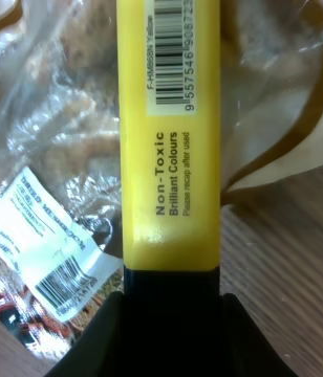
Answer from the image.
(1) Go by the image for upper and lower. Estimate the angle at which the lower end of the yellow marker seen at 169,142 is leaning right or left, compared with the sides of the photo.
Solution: right by 4°
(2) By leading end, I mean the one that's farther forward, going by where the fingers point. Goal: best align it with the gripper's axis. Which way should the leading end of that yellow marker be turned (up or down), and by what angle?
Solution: turn it down by 70°
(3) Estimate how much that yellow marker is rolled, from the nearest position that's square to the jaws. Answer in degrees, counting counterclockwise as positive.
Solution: 4
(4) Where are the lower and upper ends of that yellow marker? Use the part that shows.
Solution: 177,271 and 160,0
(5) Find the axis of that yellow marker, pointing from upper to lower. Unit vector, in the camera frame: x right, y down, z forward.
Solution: x=0.07, y=0.99, z=0.09
